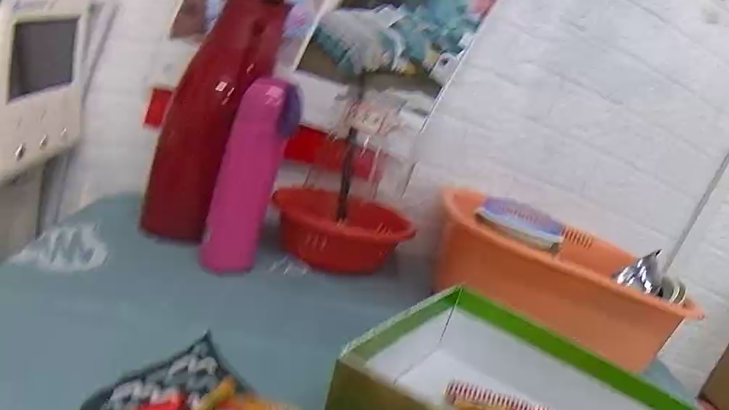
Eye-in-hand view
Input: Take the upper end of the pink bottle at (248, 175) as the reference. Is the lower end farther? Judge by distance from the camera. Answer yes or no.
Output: yes
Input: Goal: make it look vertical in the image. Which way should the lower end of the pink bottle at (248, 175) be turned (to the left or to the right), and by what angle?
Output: turn it to the right by 17°
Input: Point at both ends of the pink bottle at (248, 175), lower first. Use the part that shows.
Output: (223, 273) and (282, 80)
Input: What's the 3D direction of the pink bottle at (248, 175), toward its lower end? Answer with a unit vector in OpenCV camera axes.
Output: x=-0.32, y=0.92, z=0.23
